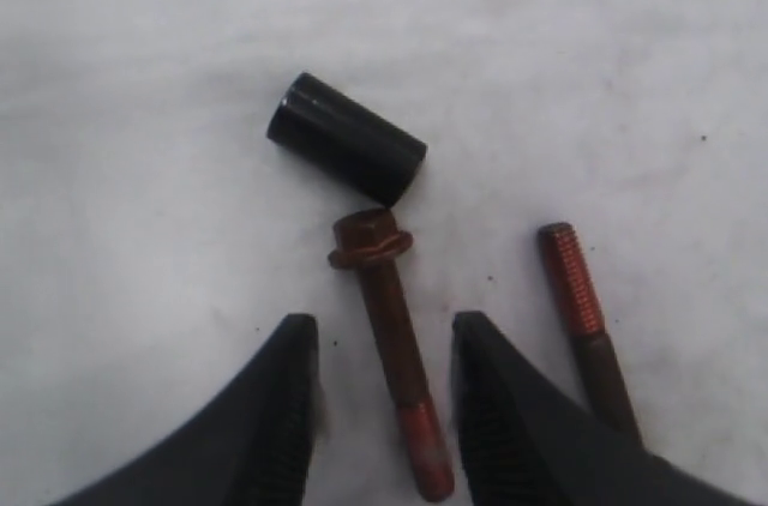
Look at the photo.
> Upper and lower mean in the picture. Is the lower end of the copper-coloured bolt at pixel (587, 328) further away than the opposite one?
Yes.
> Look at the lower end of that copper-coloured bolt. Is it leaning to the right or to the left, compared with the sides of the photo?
Right.
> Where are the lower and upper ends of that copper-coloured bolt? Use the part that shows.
(625, 446) and (553, 224)
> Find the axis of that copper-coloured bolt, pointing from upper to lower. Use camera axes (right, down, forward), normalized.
(0.31, 0.94, 0.12)
